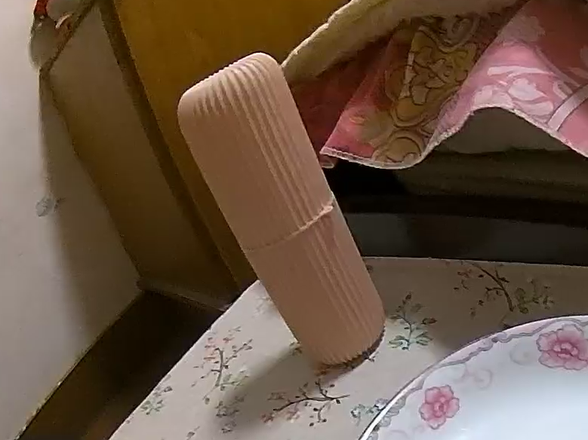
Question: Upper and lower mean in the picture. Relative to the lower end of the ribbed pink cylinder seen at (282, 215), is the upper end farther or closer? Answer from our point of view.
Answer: Closer.

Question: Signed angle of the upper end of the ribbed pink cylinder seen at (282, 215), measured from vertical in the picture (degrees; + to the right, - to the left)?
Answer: -27

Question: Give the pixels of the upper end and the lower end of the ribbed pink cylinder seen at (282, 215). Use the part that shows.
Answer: (215, 73) and (360, 355)

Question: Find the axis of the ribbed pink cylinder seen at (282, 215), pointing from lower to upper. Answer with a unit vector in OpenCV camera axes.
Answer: (-0.46, -0.82, -0.33)

